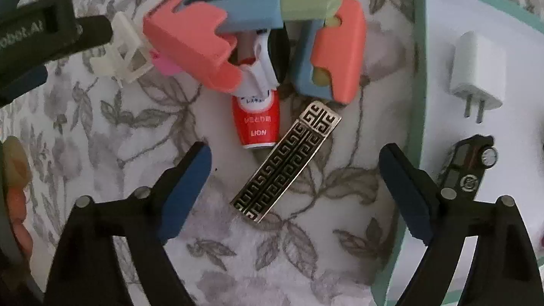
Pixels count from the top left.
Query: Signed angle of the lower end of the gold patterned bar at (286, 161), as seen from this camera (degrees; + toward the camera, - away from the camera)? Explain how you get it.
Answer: Ends: lower (244, 215); upper (326, 105)
Axis, upper to lower (right, down, forward): [-0.59, 0.80, 0.10]
Result: -6
